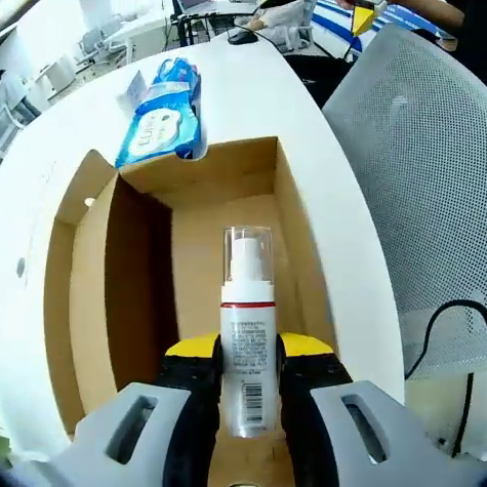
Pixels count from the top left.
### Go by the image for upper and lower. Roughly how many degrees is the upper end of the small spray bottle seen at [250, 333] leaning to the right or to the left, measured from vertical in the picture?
Left by 1 degree

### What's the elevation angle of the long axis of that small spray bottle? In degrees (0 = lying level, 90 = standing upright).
1 degree

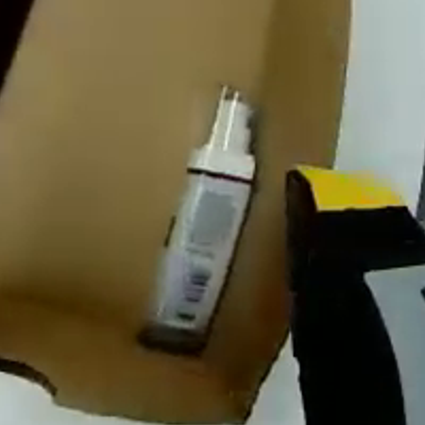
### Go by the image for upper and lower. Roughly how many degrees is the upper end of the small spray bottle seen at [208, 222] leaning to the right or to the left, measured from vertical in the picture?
Right by 16 degrees

